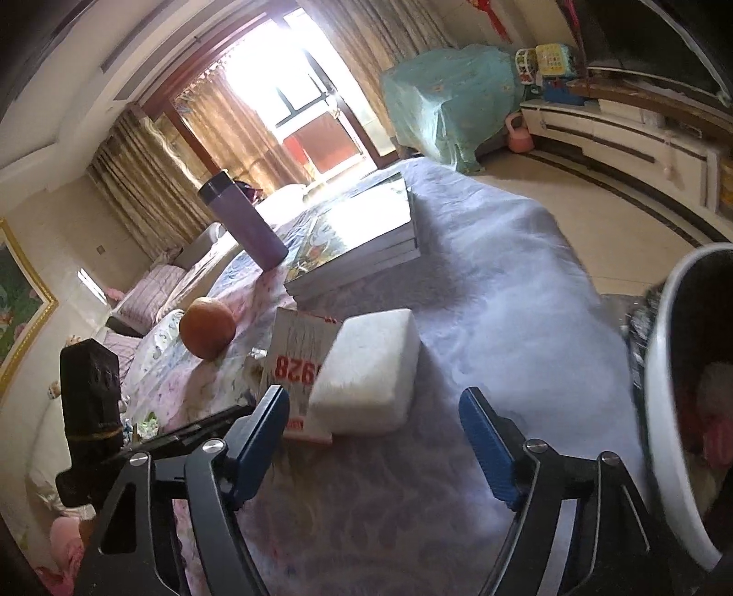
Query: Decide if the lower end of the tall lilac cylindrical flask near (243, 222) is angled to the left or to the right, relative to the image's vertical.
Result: right
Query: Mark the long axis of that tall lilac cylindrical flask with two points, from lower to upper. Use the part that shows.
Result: (277, 265) and (210, 178)
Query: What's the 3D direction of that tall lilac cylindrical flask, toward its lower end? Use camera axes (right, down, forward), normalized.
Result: [0.50, 0.72, 0.48]
